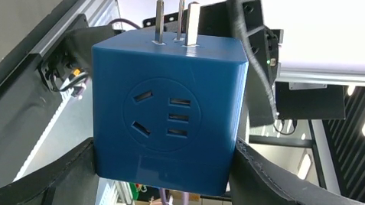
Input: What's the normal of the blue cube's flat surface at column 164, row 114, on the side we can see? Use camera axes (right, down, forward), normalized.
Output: x=-0.09, y=0.34, z=-0.94
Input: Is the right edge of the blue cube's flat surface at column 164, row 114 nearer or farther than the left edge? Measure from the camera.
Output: nearer
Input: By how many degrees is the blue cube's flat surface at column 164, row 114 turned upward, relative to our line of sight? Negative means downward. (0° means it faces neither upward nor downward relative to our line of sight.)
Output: -22
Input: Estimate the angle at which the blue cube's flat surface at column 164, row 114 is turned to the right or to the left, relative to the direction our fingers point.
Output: 9° left
